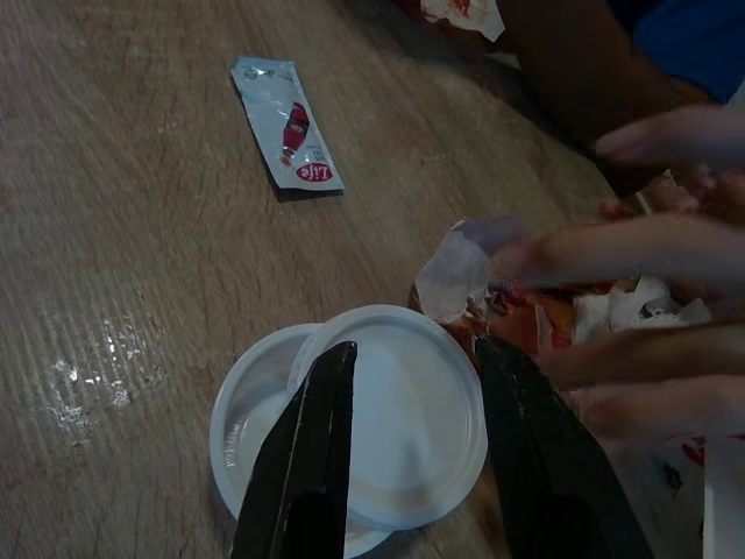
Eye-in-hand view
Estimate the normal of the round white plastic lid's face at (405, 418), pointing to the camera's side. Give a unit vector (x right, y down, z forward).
(0.42, -0.44, -0.79)
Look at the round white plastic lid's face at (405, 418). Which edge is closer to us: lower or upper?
Lower.
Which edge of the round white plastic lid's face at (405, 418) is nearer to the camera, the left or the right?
Left.
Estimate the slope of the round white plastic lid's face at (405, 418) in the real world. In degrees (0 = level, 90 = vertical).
4°.
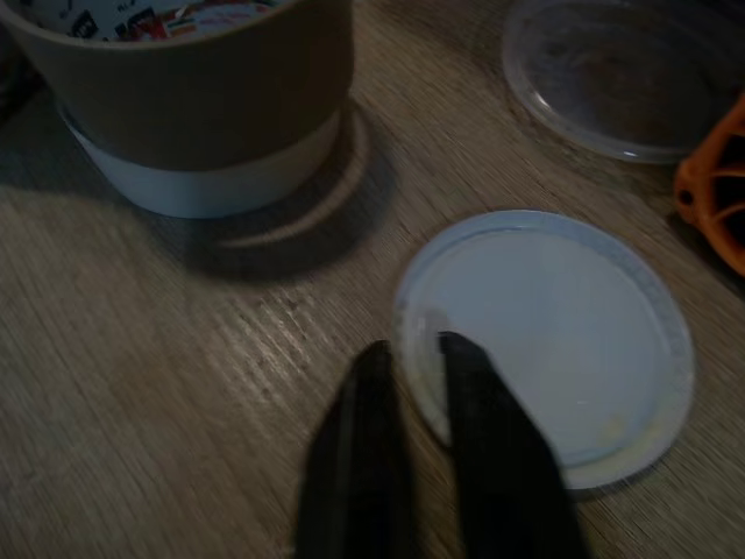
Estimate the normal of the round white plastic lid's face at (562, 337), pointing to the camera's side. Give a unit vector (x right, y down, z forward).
(-0.01, -0.48, -0.88)
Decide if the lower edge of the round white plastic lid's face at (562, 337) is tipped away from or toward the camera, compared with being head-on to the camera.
Toward.
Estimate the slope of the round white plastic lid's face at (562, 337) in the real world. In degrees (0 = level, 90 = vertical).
5°.
